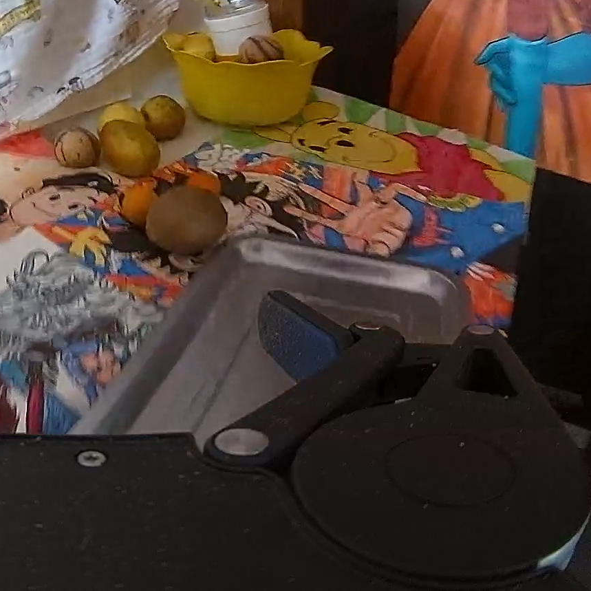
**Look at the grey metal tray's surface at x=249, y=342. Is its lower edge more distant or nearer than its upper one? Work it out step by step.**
Normal (right, down, forward): (0.13, -0.77, -0.63)
Result: nearer

